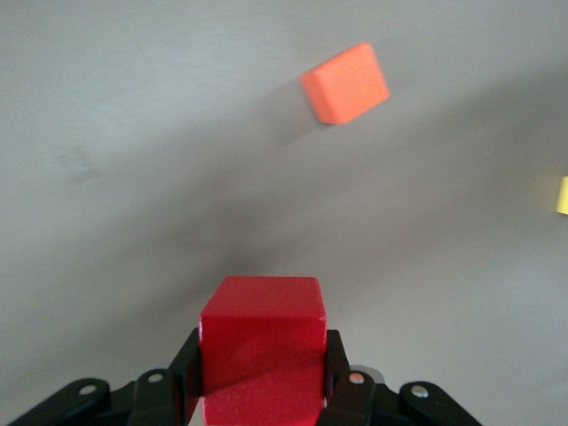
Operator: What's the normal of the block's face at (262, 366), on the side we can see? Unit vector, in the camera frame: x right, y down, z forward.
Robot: [-0.07, 0.07, -1.00]
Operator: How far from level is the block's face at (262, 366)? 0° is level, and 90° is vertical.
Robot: 23°
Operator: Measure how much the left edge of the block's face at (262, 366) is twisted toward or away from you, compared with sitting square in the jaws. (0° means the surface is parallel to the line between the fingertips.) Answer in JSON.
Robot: {"direction": "away", "degrees": 4}
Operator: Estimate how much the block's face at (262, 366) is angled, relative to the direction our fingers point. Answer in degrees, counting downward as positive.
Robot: -1
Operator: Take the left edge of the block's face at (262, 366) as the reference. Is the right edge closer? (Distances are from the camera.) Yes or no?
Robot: yes
